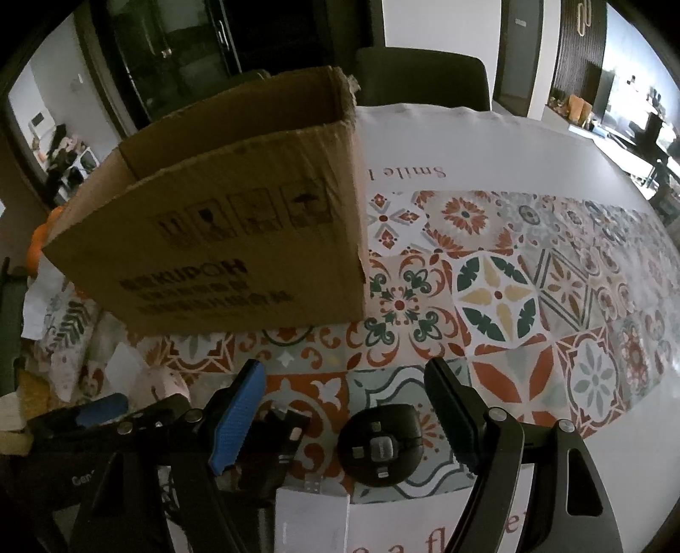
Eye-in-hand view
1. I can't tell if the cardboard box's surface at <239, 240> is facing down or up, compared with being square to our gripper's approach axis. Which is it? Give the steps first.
Normal (right, down, forward): (0.04, 0.83, -0.56)
Fingers: (0.01, -0.19, 0.98)
Result: Down
